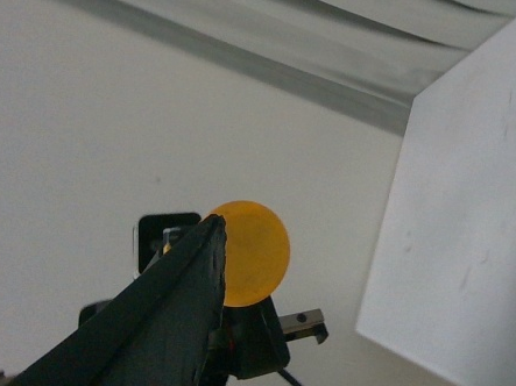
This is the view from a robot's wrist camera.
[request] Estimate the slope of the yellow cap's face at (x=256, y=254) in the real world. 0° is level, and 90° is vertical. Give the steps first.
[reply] Normal (right, down, forward): x=0.28, y=-0.17, z=-0.95
Up: x=-0.95, y=-0.31, z=-0.05
Result: 81°.
